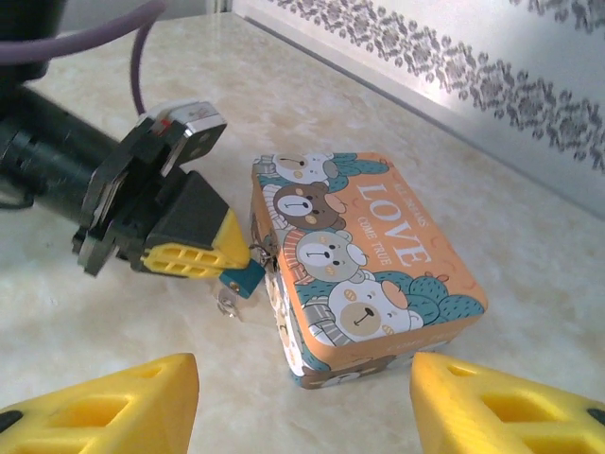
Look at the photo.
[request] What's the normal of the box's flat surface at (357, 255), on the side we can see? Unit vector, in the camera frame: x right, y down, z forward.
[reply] x=0.18, y=-0.68, z=-0.71
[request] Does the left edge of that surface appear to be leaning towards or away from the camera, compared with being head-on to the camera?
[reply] Towards the camera.
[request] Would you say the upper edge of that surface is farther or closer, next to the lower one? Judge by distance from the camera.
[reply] Farther.
